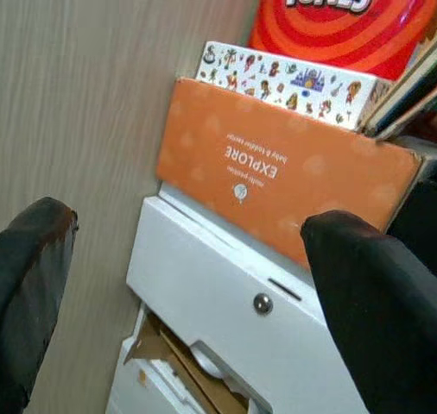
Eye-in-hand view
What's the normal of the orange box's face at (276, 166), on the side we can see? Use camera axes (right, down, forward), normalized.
x=-0.57, y=0.17, z=-0.80

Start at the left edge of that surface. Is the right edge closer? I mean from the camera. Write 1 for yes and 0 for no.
1

